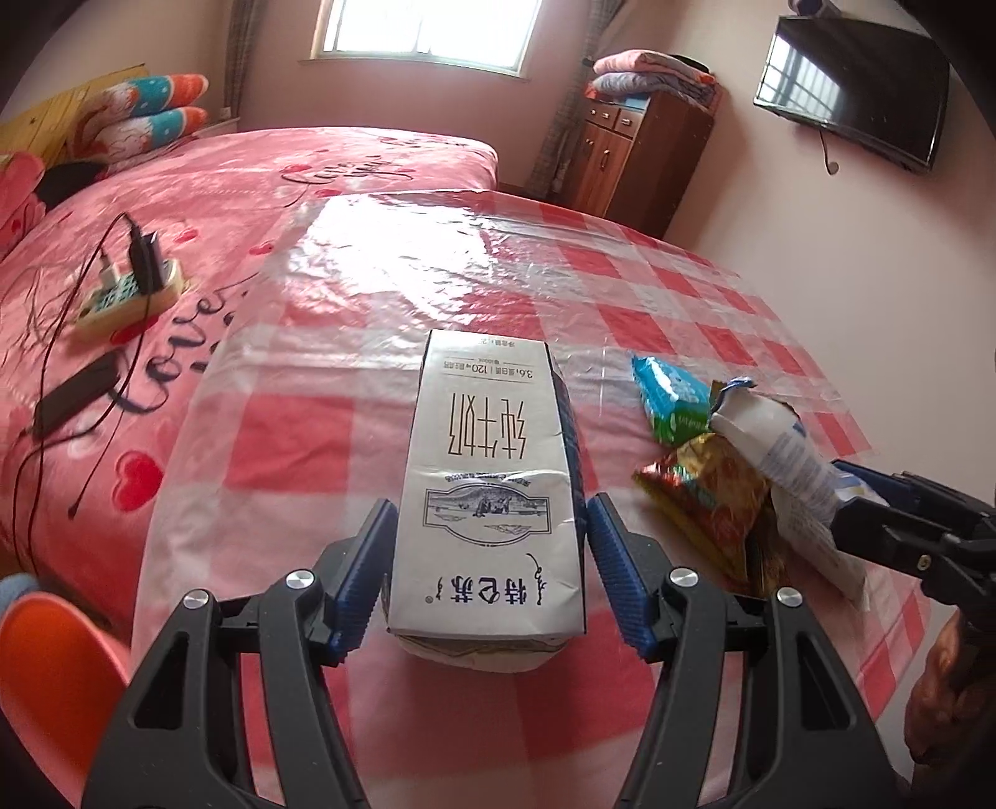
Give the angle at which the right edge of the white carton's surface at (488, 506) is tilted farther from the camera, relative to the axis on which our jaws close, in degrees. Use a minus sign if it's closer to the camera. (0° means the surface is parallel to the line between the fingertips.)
5

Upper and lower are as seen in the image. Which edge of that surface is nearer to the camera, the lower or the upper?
lower

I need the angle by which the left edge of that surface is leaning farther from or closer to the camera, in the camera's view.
closer by 6°

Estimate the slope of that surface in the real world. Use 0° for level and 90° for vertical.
6°

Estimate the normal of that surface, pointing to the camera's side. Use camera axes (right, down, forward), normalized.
x=0.11, y=-0.69, z=-0.72

